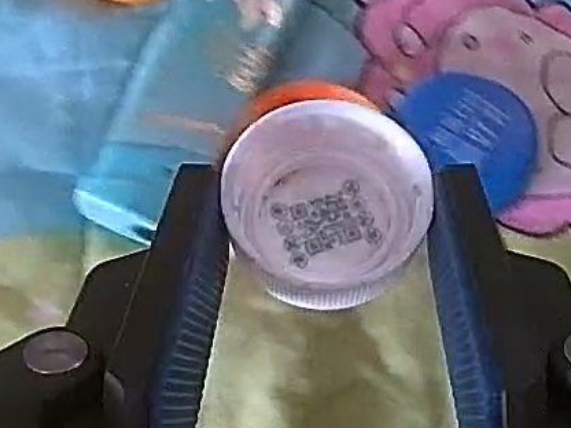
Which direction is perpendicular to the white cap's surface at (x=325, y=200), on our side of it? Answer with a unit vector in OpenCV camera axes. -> (0.03, -0.16, -0.99)
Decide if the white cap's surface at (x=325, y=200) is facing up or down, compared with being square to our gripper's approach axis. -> up
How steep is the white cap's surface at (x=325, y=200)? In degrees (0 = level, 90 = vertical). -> 18 degrees
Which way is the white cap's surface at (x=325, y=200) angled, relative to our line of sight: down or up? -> up
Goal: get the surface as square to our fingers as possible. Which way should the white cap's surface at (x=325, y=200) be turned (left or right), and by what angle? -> turn it left by 5 degrees
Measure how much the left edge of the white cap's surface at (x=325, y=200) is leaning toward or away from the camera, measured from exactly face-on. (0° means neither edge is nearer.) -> toward the camera by 4 degrees
